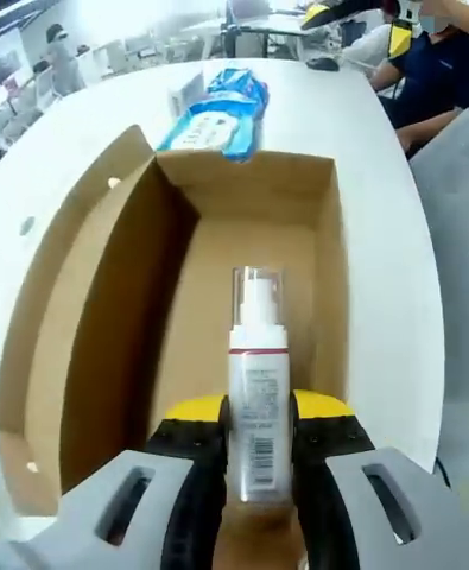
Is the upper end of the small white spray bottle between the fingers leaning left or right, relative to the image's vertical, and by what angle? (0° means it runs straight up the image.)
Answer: left by 1°
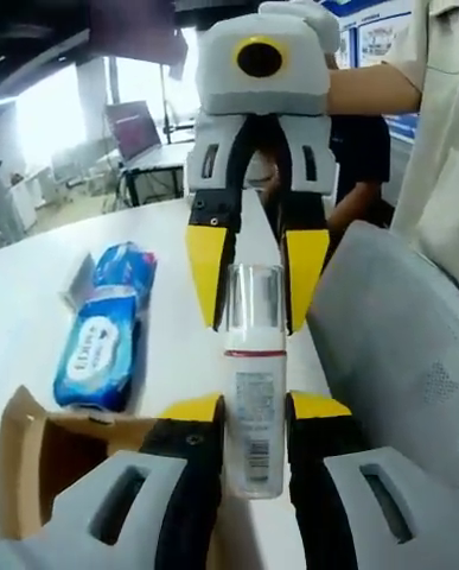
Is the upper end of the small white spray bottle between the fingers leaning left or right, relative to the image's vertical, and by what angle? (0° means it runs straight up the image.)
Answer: right by 1°
